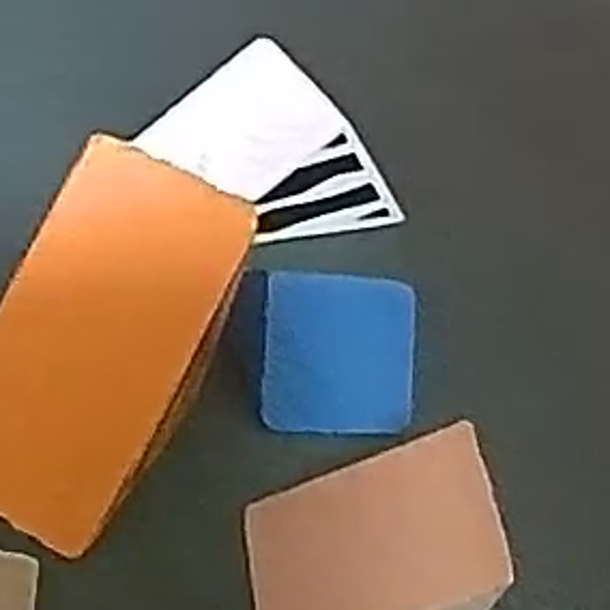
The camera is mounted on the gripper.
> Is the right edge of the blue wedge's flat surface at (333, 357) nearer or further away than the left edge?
Further away.
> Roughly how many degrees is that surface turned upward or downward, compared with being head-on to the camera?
5° upward.
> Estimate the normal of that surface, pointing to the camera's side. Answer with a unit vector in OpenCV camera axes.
[0.43, -0.12, -0.89]
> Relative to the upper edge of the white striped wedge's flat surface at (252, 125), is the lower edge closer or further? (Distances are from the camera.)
Closer.
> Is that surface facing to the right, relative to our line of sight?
No.
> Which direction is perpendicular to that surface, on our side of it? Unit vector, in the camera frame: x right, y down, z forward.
[-0.29, -0.38, -0.88]
